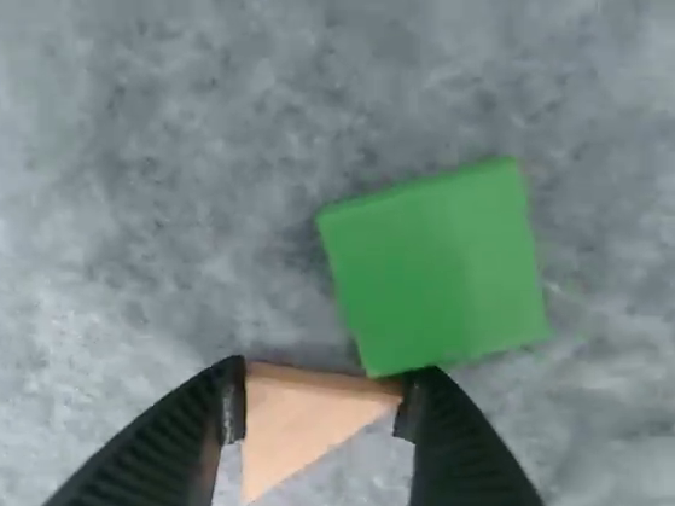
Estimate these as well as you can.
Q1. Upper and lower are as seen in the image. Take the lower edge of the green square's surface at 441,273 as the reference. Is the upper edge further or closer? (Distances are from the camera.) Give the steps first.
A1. Normal (right, down, forward): (-0.05, 0.31, -0.95)
Result: Closer

